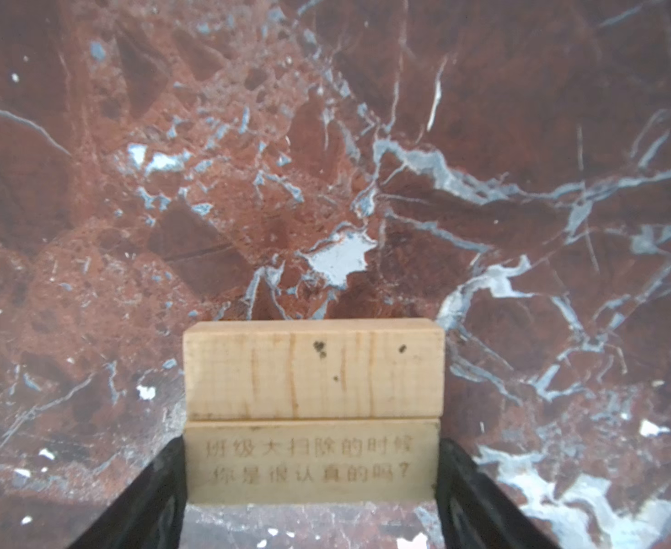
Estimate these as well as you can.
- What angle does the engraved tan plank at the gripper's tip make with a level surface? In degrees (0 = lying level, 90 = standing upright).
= 1°
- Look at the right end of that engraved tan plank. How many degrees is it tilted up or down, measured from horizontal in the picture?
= up by 1°
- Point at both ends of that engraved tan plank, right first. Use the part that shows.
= (446, 461) and (178, 466)
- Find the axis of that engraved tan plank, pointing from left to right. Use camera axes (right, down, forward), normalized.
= x=1.00, y=-0.02, z=0.09
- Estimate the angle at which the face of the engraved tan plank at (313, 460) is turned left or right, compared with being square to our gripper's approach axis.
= left by 1°
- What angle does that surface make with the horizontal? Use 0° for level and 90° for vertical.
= 1°
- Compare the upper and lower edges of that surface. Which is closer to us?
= upper
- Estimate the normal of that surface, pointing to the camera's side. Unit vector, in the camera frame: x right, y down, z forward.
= x=0.09, y=0.09, z=-0.99
